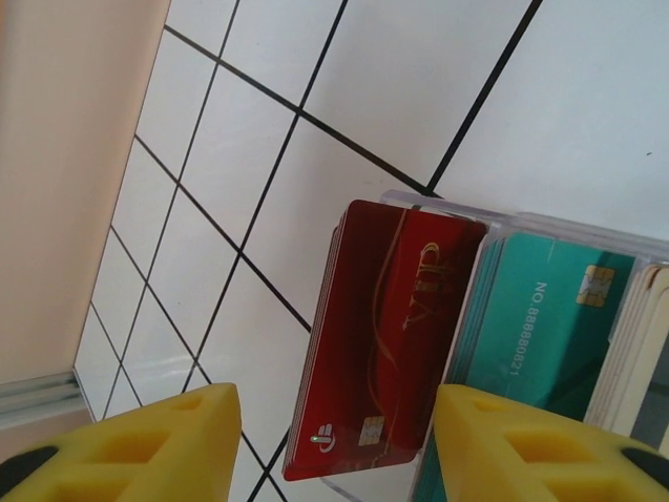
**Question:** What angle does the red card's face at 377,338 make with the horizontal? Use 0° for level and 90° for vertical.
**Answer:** 62°

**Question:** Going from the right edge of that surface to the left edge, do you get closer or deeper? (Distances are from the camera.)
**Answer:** closer

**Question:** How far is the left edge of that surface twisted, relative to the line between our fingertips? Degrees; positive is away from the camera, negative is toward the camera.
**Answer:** -20

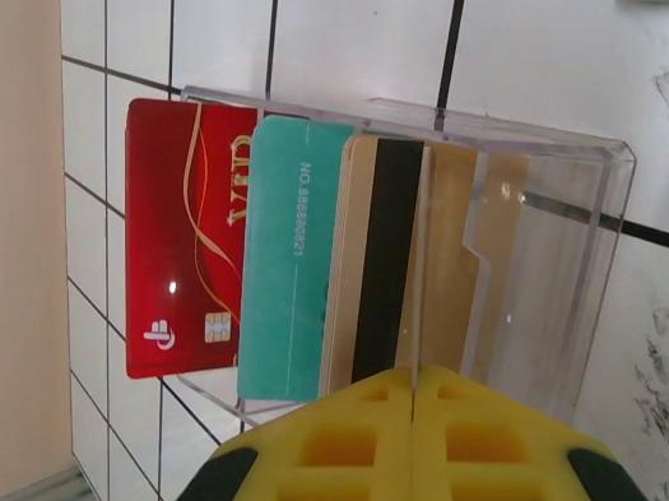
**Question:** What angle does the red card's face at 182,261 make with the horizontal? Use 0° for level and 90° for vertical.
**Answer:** 66°

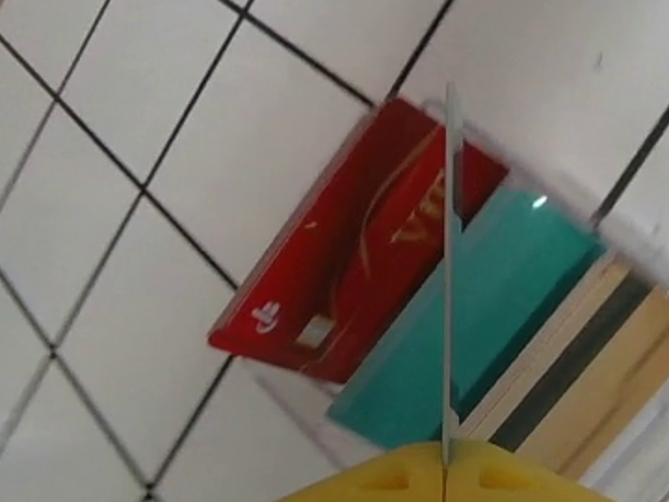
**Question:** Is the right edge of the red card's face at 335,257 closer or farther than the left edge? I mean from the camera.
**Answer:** farther

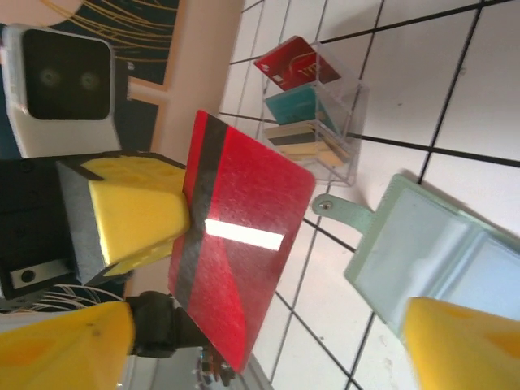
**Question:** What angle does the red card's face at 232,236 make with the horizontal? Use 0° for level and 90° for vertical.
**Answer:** 28°

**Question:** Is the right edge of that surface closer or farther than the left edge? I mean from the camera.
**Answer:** closer

